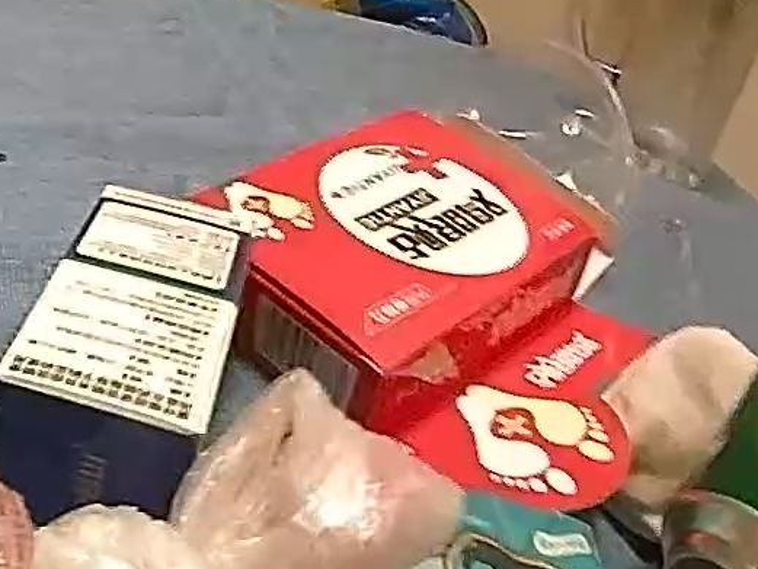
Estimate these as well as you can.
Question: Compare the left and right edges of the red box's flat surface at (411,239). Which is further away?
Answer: right

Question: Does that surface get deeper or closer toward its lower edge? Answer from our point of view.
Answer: closer

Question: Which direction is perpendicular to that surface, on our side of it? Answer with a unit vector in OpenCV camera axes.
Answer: (0.26, -0.76, -0.60)

